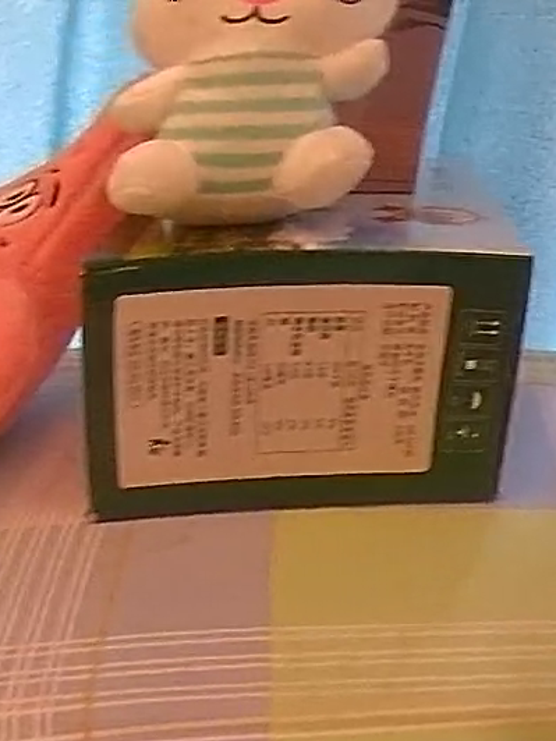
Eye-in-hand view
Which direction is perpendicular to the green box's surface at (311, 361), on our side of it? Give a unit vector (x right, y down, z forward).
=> [-0.04, 0.31, -0.95]
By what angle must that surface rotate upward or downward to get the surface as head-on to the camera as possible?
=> turn it 18 degrees up
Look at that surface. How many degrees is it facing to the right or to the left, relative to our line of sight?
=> 1 degree left
